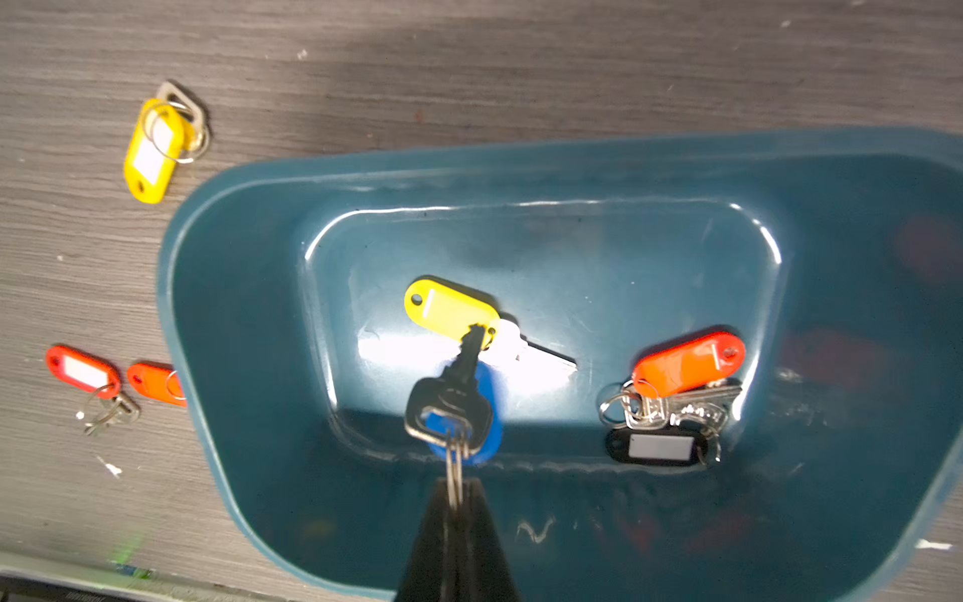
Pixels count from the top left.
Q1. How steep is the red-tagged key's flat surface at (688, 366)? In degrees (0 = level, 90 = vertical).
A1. 0 deg

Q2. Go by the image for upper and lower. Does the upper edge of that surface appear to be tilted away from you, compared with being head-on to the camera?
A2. no

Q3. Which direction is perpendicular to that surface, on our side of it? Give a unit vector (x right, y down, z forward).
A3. x=-0.09, y=0.31, z=-0.95

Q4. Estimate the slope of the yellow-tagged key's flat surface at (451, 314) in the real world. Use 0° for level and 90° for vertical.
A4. 2 deg

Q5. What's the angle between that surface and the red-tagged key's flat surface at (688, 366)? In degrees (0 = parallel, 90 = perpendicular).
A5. 2 deg

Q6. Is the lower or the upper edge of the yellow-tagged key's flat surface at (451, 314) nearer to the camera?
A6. upper

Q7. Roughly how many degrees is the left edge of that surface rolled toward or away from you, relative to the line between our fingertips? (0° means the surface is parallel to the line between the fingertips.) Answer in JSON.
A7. {"direction": "away", "degrees": 5}

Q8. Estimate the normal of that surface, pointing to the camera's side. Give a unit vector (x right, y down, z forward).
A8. x=-0.07, y=0.34, z=-0.94

